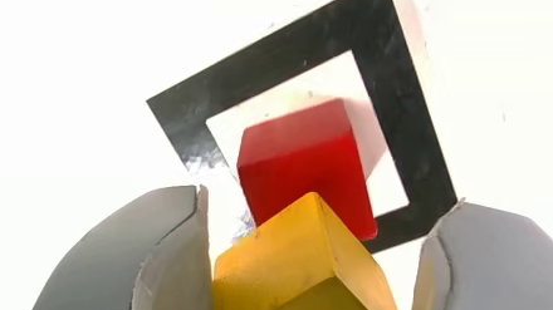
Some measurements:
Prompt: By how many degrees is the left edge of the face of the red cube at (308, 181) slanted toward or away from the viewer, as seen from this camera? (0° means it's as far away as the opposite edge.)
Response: away from the viewer by 2 degrees

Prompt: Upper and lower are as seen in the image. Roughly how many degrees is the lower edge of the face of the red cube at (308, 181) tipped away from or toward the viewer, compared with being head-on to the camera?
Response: away from the viewer by 18 degrees

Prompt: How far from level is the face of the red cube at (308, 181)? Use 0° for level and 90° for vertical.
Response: 8 degrees

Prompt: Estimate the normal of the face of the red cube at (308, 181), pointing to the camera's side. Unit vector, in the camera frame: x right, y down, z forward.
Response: [-0.09, 0.27, -0.96]

